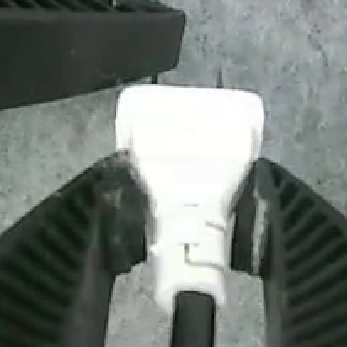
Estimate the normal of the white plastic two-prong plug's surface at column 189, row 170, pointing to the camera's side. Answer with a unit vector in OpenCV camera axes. [-0.08, -0.03, -1.00]
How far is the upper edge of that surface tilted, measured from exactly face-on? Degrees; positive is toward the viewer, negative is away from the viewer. -2
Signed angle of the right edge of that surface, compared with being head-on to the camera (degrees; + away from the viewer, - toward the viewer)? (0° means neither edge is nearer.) -4
